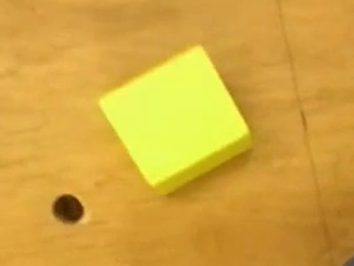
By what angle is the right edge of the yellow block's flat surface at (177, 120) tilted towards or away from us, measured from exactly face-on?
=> Towards by 1 degree
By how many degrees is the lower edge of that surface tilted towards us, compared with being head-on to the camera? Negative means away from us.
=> 0
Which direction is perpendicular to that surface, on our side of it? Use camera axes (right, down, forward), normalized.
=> x=-0.01, y=0.01, z=-1.00
